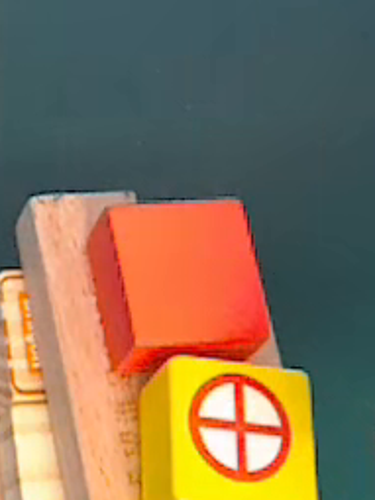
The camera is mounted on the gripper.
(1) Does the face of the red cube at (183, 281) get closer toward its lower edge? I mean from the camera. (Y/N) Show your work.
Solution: Normal (right, down, forward): x=0.37, y=-0.45, z=-0.81
Result: Y
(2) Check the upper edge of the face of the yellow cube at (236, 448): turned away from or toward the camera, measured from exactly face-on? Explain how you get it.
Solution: Normal (right, down, forward): x=0.40, y=-0.38, z=-0.83
Result: away
